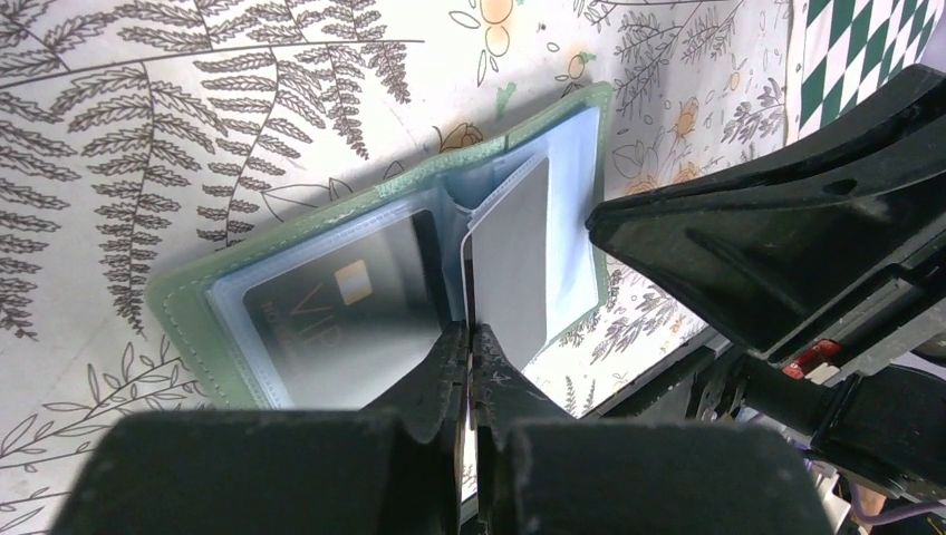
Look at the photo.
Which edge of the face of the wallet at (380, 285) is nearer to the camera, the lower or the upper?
The upper edge
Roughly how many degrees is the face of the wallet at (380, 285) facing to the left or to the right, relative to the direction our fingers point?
To the right by 42 degrees
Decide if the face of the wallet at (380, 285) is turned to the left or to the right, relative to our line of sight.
To the right
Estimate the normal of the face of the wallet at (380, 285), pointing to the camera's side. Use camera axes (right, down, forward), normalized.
x=0.63, y=0.33, z=-0.70
